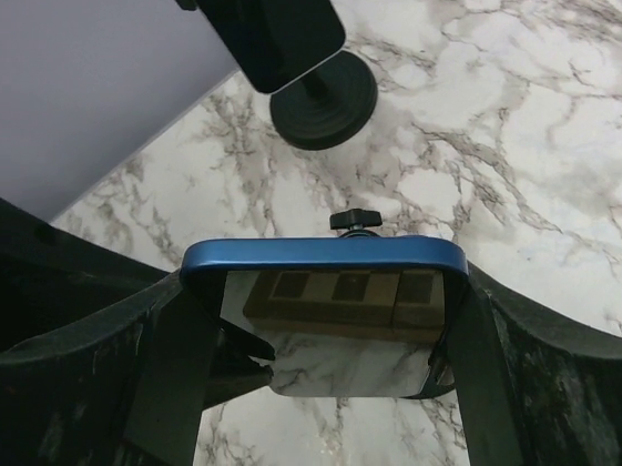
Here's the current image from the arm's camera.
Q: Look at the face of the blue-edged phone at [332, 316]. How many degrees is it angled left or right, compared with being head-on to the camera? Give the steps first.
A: Normal (right, down, forward): (-0.06, 0.85, -0.52)
Result: left by 4 deg
